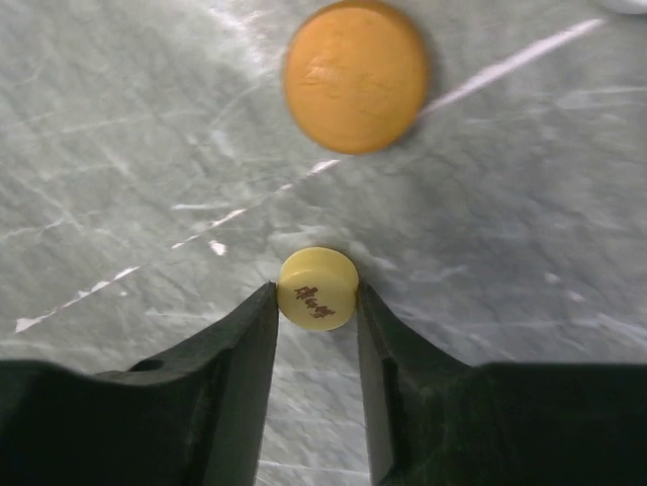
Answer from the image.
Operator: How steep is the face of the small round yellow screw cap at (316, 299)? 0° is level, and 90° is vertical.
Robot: 10°
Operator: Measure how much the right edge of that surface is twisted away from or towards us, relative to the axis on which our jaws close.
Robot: 2° towards
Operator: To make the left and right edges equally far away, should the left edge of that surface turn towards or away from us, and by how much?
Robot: turn it 5° towards us
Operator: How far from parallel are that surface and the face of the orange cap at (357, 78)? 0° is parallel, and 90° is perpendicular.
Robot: 11°
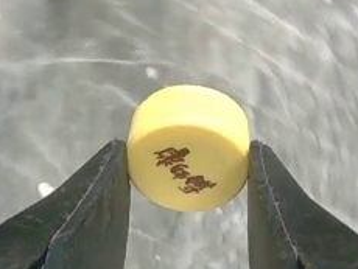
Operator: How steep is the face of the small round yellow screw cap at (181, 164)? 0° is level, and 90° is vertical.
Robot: 45°
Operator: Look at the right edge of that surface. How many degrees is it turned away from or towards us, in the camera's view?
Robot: 0°
